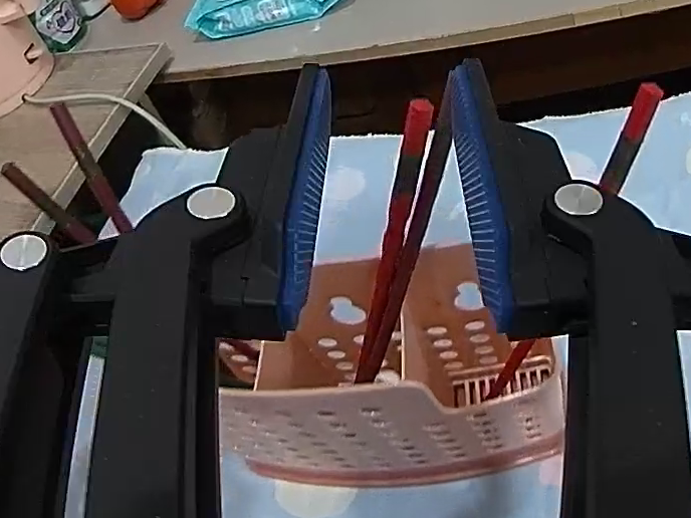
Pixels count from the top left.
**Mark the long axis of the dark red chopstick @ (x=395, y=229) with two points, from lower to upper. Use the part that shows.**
(x=365, y=357) and (x=422, y=99)

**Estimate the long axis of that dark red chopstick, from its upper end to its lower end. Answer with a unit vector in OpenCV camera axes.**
x=-0.13, y=0.75, z=0.64

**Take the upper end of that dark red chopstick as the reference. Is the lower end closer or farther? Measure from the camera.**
Farther

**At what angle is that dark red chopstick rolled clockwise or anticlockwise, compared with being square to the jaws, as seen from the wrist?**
9 degrees clockwise

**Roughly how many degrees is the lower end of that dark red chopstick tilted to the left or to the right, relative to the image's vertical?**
13 degrees to the left

